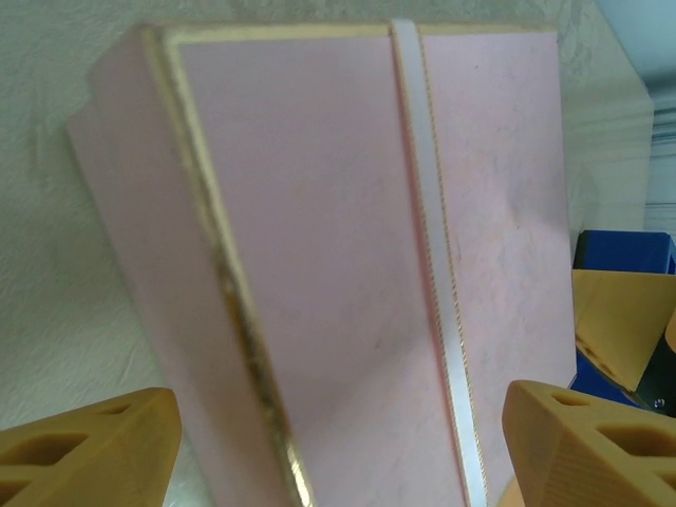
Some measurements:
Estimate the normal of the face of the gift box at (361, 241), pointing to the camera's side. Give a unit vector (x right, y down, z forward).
(0.66, 0.06, -0.75)
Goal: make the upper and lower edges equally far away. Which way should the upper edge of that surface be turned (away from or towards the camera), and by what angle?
turn it away from the camera by 3°
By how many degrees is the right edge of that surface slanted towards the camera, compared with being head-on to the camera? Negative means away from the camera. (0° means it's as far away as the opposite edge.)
-45
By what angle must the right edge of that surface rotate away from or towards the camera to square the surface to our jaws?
turn it towards the camera by 41°
